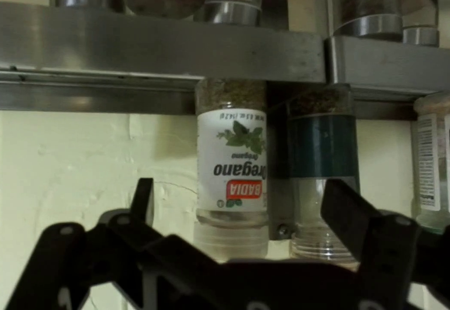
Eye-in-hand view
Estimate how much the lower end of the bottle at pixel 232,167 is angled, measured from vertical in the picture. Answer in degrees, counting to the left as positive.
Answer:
-2
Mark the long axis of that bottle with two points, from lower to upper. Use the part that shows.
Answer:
235,261 and 229,77
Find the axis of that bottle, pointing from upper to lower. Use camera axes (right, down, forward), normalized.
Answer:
(0.03, 1.00, -0.02)
